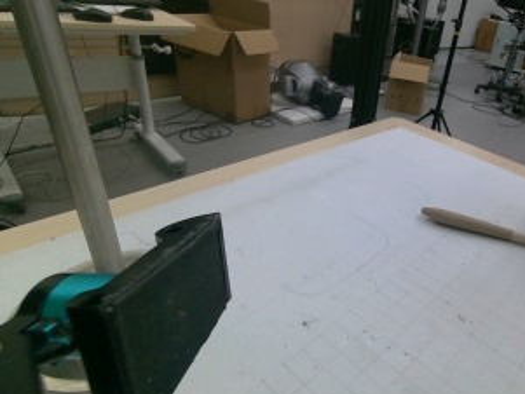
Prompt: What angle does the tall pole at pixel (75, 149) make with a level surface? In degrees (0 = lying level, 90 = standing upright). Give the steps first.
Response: Ends: upper (29, 0); lower (112, 273)
Axis, lower to upper (right, down, forward): x=-0.01, y=-0.86, z=-0.51
Up: x=0.00, y=-0.86, z=-0.51
Result: 89 deg.

